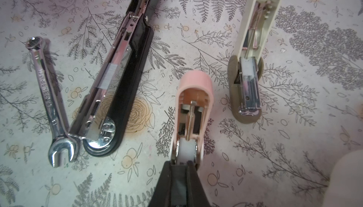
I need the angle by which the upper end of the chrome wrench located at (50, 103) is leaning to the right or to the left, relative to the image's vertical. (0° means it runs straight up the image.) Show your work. Ends: upper (31, 36); lower (67, 162)
Result: 16° to the left
